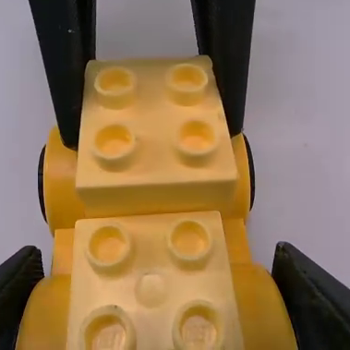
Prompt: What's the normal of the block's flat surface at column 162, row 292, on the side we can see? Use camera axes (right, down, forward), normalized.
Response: x=0.00, y=-0.53, z=-0.85

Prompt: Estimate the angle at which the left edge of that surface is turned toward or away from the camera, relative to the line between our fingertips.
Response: 2 deg away from the camera

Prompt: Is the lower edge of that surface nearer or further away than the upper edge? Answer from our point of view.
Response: Nearer

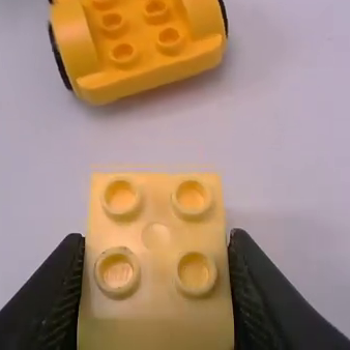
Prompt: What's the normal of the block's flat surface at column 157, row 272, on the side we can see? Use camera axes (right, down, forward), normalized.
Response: x=0.02, y=-0.39, z=-0.92

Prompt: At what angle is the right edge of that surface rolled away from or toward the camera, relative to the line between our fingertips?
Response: 1 deg toward the camera

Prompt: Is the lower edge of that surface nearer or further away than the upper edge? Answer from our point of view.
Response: Nearer

